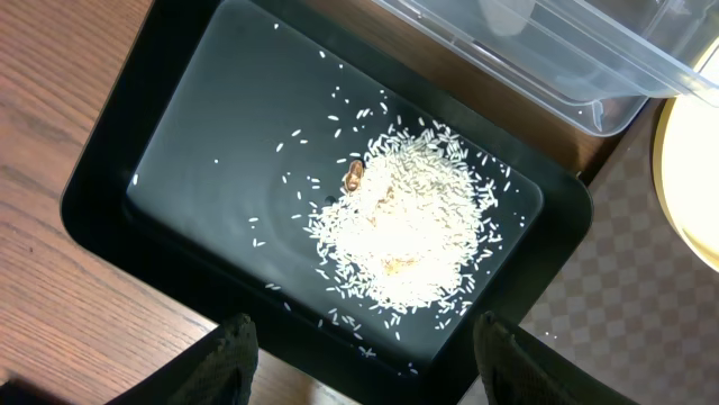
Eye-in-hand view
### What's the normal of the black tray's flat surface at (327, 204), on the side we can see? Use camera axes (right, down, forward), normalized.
(-0.03, 0.17, -0.98)

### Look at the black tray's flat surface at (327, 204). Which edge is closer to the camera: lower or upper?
Upper.

